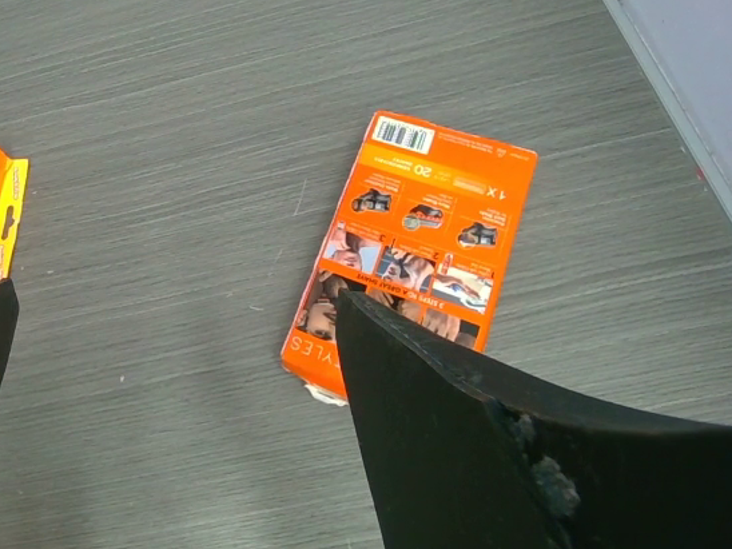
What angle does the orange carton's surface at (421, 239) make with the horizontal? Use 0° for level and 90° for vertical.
1°
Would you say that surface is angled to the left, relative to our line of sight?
No
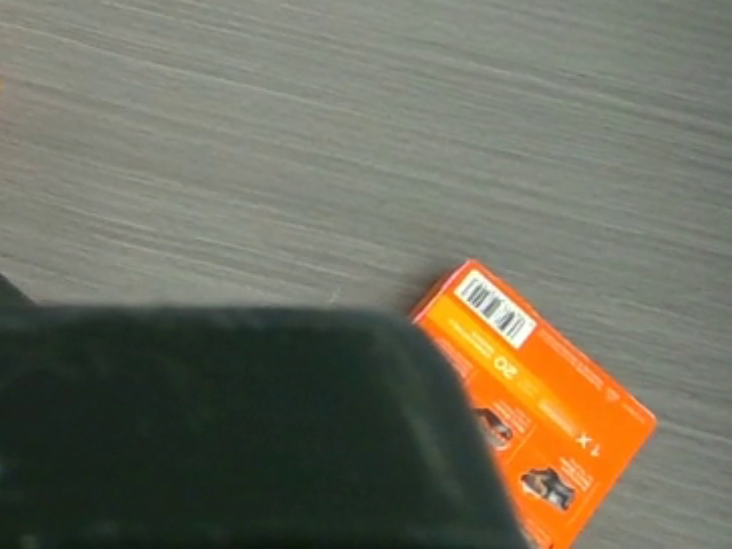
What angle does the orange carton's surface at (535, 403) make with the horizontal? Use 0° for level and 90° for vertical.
1°
